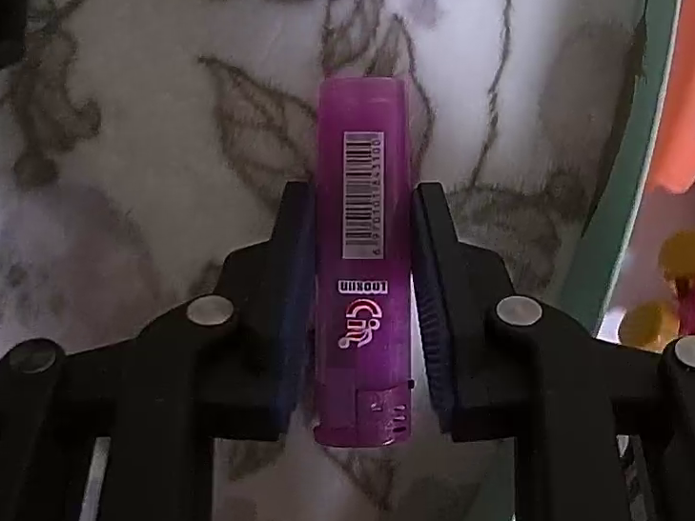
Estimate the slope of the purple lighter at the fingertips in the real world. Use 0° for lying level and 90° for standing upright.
1 degree.
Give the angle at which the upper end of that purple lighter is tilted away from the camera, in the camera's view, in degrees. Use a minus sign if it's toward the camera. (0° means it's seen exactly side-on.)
-4
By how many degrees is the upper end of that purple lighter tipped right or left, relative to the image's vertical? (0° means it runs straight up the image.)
1 degree right.
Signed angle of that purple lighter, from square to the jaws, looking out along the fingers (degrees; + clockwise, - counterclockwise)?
1
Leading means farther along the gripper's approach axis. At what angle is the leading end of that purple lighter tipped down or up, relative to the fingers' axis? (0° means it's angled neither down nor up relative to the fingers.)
57 degrees up.
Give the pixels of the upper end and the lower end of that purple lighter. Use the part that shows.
(366, 77) and (360, 447)
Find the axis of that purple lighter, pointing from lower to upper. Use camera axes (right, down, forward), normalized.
x=0.02, y=-1.00, z=-0.06
